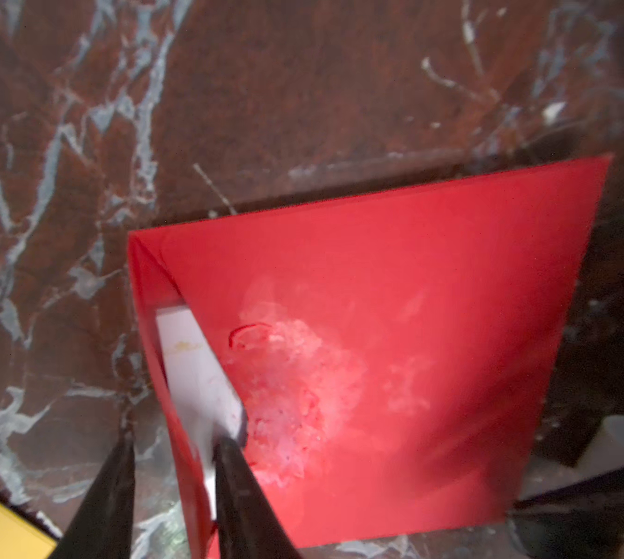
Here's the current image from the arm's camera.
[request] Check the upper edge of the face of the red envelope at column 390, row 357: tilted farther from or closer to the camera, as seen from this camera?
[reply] closer
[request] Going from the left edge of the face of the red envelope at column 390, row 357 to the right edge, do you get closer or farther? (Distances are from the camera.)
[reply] farther
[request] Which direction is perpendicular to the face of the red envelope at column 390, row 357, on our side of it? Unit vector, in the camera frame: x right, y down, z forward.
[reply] (0.42, 0.29, -0.86)
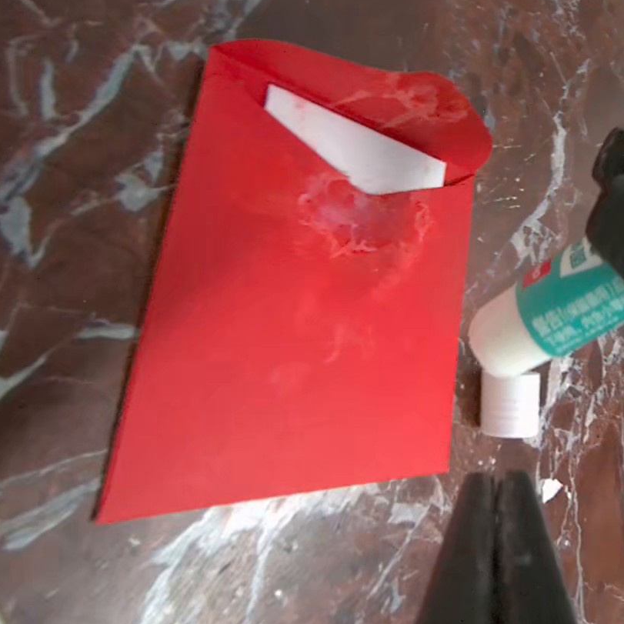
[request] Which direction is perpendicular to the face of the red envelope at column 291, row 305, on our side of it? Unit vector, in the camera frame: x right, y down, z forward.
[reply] (0.54, 0.05, -0.84)
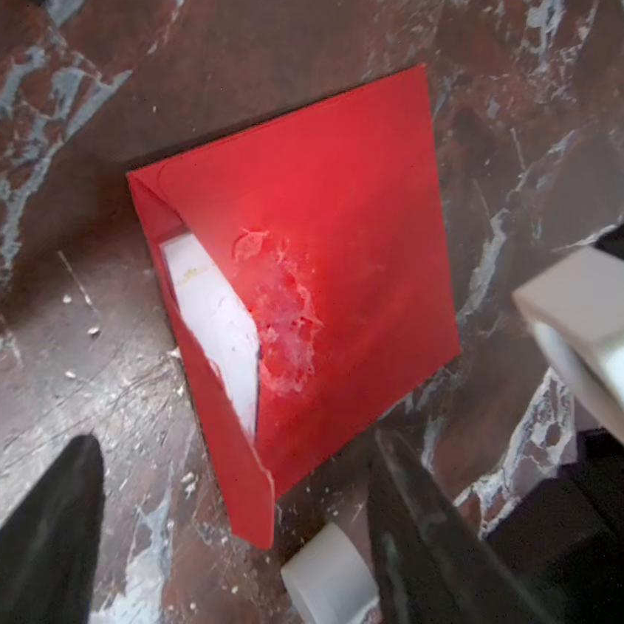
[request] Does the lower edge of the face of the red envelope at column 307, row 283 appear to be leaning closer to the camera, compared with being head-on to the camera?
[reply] no
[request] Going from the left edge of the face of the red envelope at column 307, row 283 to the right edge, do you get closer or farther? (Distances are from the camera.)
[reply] farther
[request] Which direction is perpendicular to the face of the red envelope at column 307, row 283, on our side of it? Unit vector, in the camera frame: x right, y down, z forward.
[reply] (0.64, 0.28, -0.72)
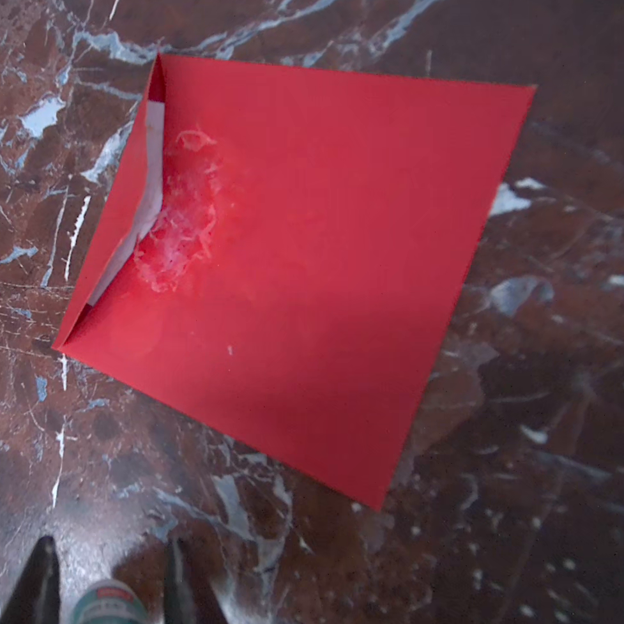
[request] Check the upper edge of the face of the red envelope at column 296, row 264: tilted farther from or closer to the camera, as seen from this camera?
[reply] farther
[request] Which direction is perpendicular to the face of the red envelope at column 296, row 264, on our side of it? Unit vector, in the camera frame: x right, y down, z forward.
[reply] (0.00, -0.15, -0.99)
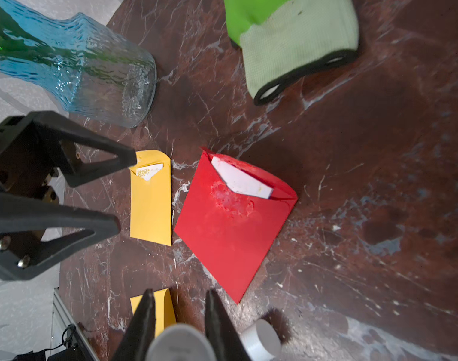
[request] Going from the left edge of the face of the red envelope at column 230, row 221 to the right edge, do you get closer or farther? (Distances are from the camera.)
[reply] closer
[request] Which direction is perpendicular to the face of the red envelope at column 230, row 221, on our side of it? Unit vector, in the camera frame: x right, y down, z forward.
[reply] (-0.56, -0.04, -0.83)
